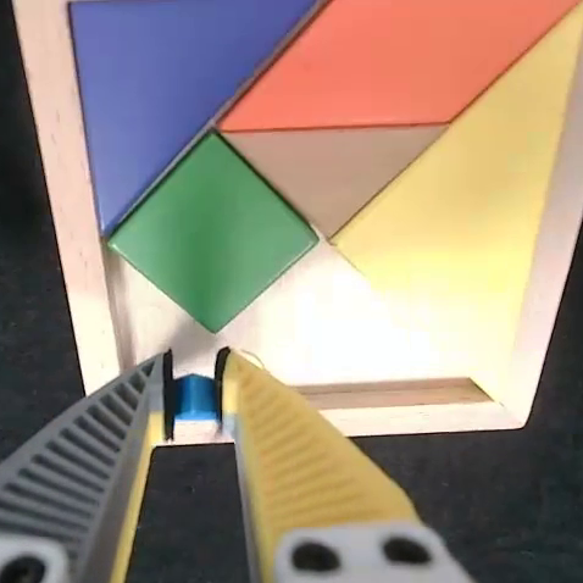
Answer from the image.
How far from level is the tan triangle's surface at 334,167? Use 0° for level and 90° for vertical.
1 deg
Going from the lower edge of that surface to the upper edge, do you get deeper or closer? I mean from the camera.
closer
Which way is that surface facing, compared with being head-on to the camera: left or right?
right
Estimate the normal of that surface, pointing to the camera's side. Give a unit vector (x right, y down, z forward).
(0.18, 0.46, -0.87)
